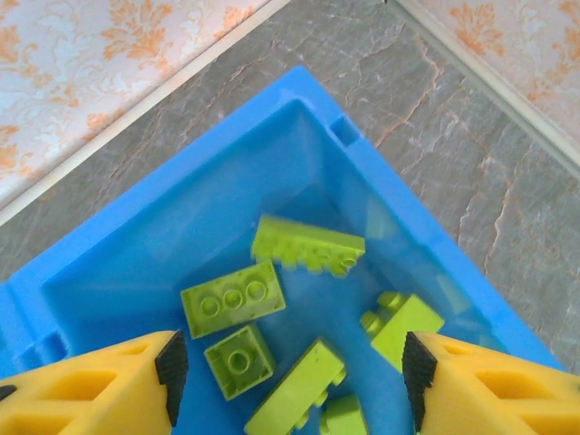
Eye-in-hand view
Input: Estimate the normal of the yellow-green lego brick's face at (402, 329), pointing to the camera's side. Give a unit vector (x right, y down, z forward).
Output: (-0.11, -0.24, -0.96)
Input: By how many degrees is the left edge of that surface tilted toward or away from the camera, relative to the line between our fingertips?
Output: away from the camera by 5°
